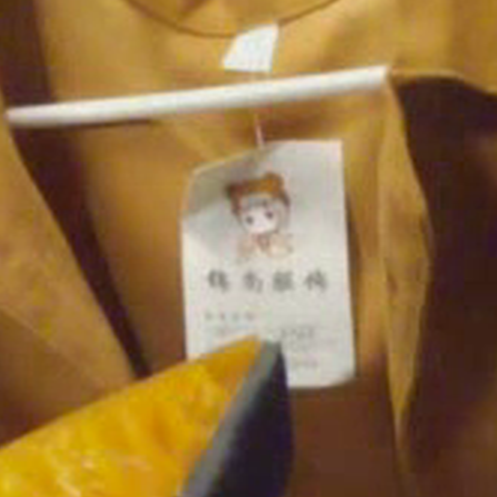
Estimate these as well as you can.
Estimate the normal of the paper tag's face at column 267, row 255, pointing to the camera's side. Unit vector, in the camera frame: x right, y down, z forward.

[-0.55, -0.04, -0.83]

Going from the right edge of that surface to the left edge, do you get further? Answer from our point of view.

yes

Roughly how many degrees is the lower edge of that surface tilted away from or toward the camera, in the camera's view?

2° toward the camera

